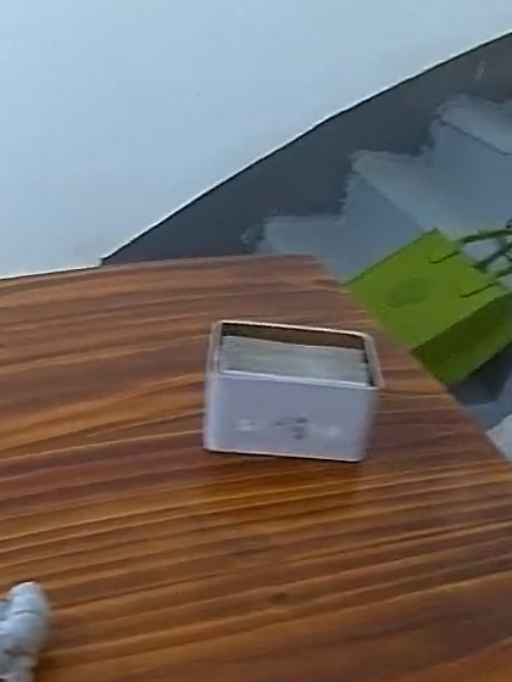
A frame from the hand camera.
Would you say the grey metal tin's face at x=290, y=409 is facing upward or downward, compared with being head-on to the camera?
downward
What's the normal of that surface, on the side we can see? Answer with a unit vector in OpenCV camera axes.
(-0.03, 0.44, -0.90)
